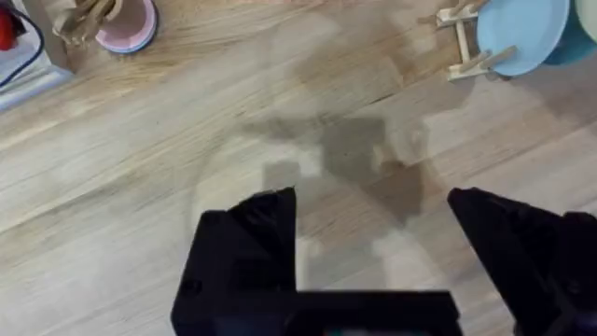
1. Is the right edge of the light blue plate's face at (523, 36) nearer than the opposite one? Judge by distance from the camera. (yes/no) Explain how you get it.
Normal (right, down, forward): [-0.97, 0.13, -0.19]
Result: Yes.
